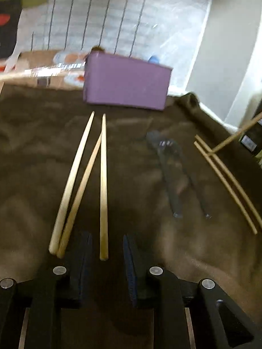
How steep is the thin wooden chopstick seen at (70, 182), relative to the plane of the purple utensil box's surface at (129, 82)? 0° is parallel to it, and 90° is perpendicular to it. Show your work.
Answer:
Ends: upper (93, 111); lower (51, 254)
Axis, lower to upper (right, down, forward): [-0.01, -0.71, 0.71]
Other normal: [0.34, 0.57, -0.75]
Result: 69°
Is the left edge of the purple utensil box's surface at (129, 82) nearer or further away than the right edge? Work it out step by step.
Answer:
Normal (right, down, forward): [0.34, 0.57, -0.75]
Result: Nearer
